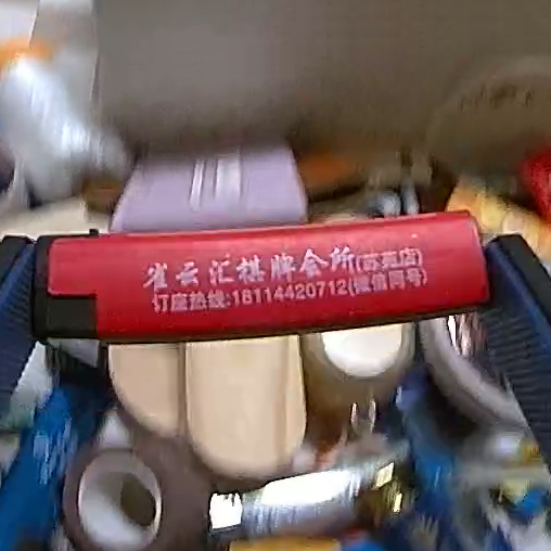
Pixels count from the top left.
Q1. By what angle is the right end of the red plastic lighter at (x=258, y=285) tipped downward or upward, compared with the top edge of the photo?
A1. 6 degrees upward

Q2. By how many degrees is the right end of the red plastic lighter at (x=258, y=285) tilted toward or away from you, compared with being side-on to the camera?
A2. 3 degrees away from me

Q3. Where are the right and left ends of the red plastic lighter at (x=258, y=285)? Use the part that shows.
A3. (x=486, y=252) and (x=29, y=299)

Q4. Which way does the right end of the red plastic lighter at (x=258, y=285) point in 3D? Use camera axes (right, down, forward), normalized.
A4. [0.99, -0.11, 0.07]

